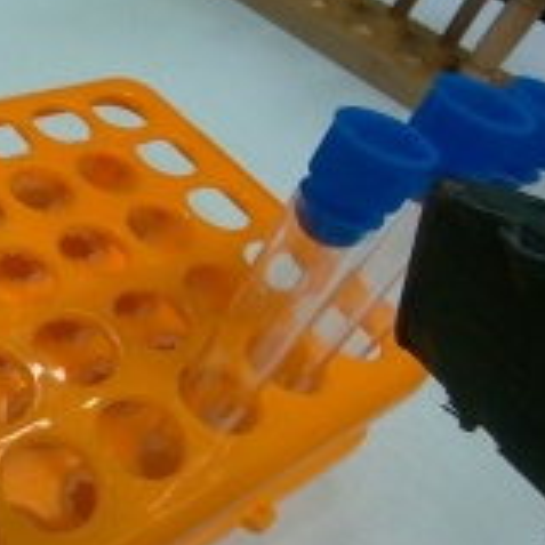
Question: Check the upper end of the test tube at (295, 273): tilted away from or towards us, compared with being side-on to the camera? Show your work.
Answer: Ends: upper (397, 122); lower (197, 416)
Axis, lower to upper (right, down, forward): x=0.40, y=-0.65, z=-0.65
Result: Towards us

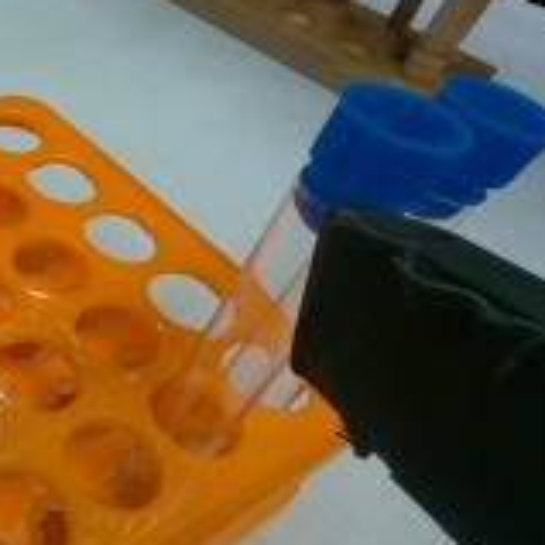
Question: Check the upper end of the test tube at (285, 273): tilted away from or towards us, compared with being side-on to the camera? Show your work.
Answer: Ends: upper (402, 86); lower (178, 443)
Axis, lower to upper (right, down, forward): x=0.37, y=-0.67, z=-0.64
Result: Towards us

